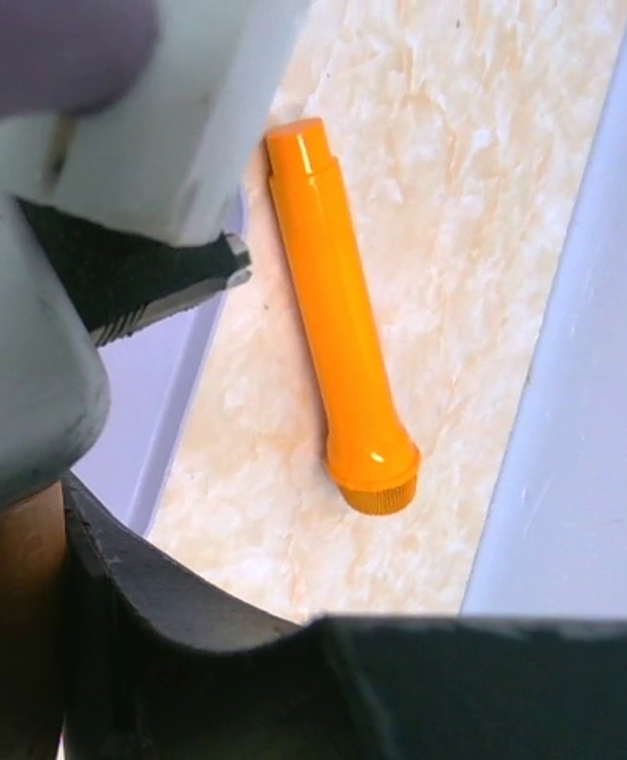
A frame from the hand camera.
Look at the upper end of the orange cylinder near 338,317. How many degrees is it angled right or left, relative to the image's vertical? 14 degrees left
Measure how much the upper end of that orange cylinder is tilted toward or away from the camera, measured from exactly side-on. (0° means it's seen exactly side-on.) 30 degrees toward the camera
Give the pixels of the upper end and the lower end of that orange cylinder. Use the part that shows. 289,123 and 387,514
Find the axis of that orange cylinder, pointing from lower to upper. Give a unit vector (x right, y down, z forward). (-0.21, -0.82, -0.53)
